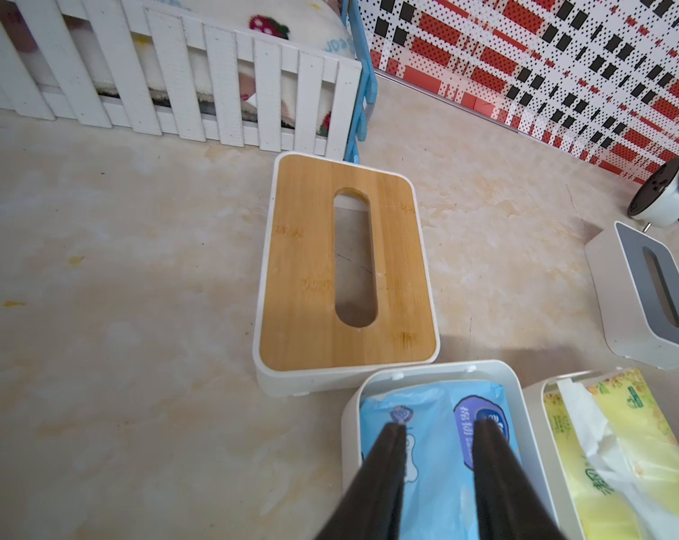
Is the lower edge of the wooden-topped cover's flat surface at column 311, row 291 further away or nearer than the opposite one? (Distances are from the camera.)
Nearer
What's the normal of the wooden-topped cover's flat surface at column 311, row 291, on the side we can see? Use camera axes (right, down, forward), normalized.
(0.17, -0.50, -0.85)
